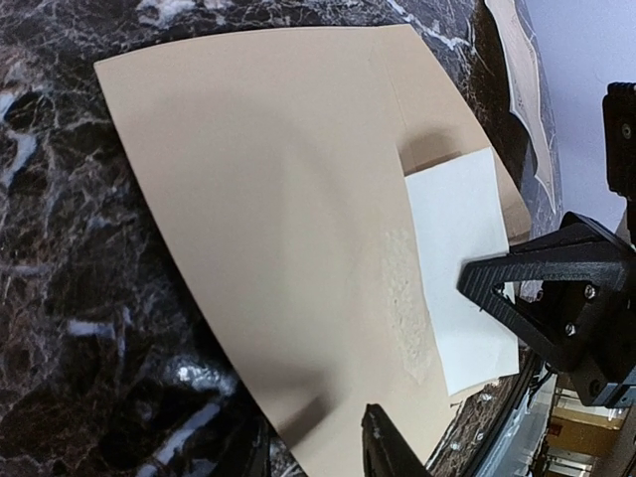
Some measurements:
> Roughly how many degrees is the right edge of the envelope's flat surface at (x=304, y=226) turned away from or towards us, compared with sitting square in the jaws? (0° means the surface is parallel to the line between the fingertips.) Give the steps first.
Normal (right, down, forward): x=0.65, y=0.02, z=-0.76
Line between the fingertips: x=1.00, y=-0.02, z=0.01
Result: 40 degrees away
